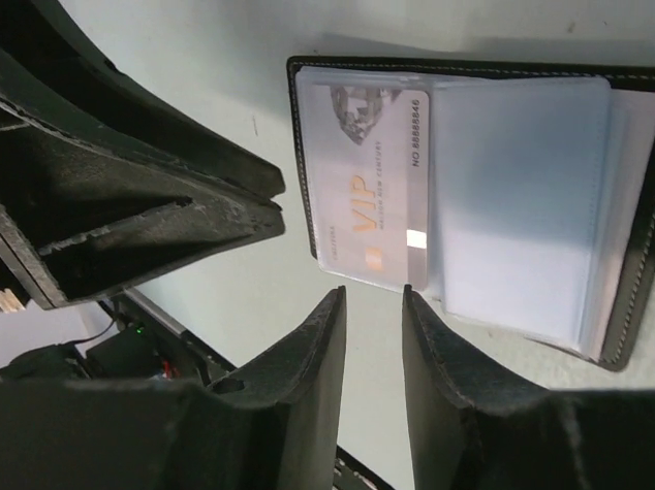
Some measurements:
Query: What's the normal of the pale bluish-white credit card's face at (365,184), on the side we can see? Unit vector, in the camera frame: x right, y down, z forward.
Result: [-0.63, 0.42, -0.66]
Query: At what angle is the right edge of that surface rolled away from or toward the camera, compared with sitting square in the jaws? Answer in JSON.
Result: {"direction": "toward", "degrees": 34}
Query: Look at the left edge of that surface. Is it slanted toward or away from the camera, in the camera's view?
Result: away
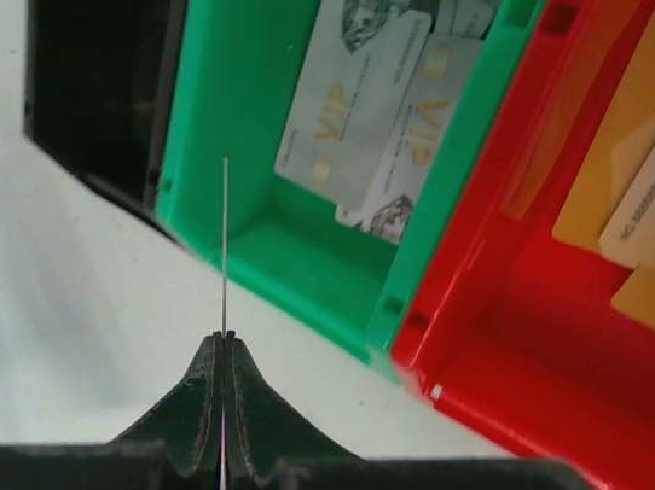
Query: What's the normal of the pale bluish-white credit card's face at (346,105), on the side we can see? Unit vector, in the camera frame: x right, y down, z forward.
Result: [-0.51, 0.16, -0.84]
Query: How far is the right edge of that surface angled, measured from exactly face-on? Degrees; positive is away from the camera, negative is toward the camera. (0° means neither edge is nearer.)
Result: -29
